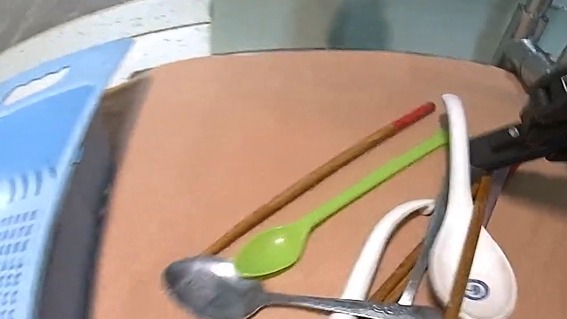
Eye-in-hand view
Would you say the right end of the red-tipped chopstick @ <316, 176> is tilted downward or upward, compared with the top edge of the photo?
Up
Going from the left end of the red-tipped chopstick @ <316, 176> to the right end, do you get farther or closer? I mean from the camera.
Farther
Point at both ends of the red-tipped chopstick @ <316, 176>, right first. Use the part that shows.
<435, 105> and <204, 257>
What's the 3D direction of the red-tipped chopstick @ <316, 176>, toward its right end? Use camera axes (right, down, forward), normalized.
[0.79, -0.48, 0.38]
